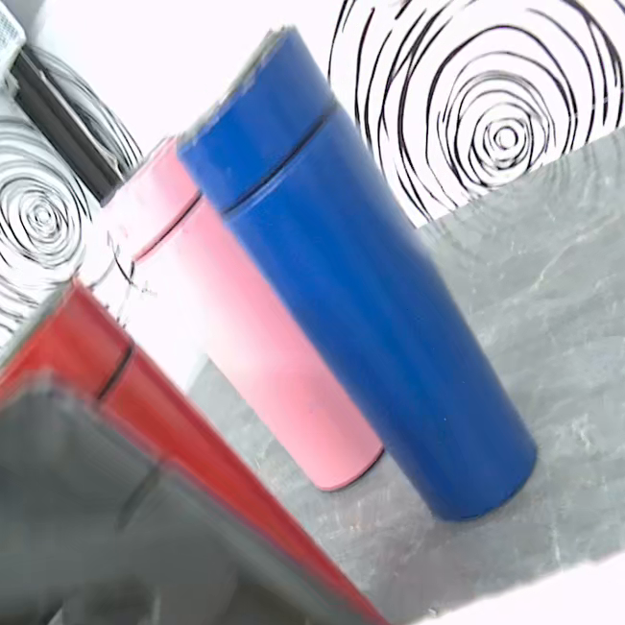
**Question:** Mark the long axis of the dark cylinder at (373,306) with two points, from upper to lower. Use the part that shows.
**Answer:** (228,81) and (500,504)

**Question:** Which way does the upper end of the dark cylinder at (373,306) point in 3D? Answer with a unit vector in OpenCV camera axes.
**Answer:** (-0.60, -0.74, -0.32)

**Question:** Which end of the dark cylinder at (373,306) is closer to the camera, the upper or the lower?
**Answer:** Upper

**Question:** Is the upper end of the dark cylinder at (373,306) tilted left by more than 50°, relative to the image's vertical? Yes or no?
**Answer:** No

